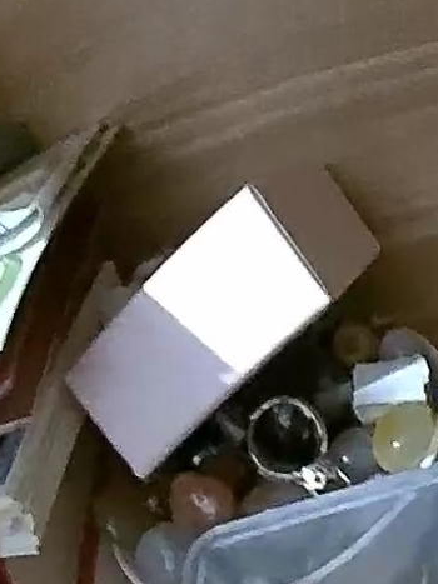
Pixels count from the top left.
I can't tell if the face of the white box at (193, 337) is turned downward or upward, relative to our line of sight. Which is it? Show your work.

Normal (right, down, forward): (-0.32, 0.25, -0.91)
Result: Downward.

